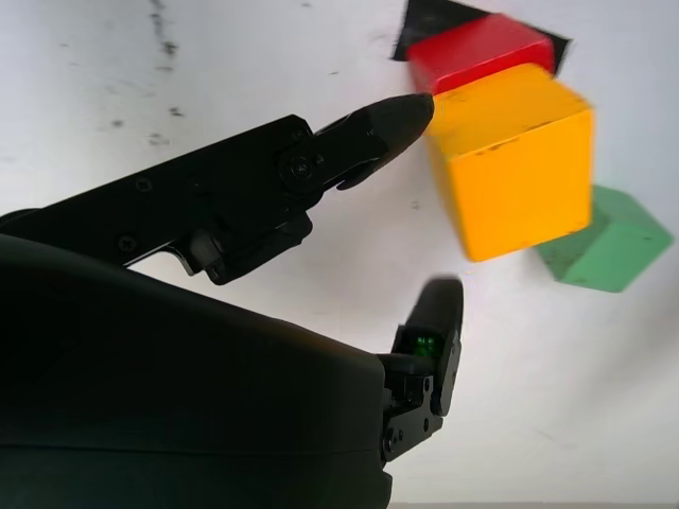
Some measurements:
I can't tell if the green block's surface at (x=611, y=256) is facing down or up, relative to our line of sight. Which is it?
down
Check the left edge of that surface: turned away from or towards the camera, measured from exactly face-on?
towards
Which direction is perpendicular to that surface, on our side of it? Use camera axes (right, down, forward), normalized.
(0.08, 0.66, -0.75)
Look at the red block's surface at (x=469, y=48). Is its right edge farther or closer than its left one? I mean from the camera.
closer
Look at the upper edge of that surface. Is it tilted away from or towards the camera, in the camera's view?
away
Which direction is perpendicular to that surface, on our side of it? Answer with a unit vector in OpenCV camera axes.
(-0.34, -0.69, -0.64)
